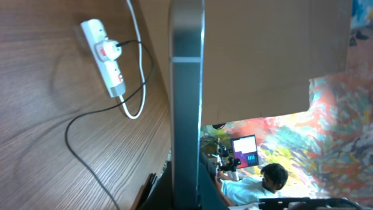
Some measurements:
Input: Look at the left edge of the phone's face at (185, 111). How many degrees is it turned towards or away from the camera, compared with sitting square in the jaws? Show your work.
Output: Normal (right, down, forward): [0.04, 0.32, -0.95]
Line between the fingertips: [1.00, 0.01, 0.00]
Result: Towards by 2 deg
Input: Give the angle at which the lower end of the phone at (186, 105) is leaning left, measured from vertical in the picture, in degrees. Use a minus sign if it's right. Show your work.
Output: Ends: lower (185, 209); upper (187, 0)
Result: 1
